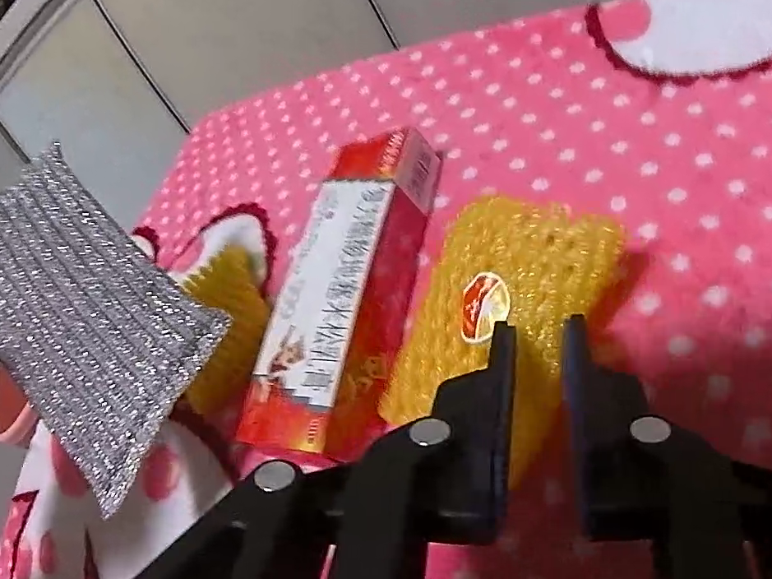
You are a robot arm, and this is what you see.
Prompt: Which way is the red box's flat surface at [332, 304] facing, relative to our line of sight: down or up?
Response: up

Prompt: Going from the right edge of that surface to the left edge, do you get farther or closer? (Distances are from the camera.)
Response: farther

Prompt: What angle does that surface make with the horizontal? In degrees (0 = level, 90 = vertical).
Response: 1 degree

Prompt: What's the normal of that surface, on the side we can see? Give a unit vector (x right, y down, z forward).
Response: (-0.53, -0.52, -0.67)

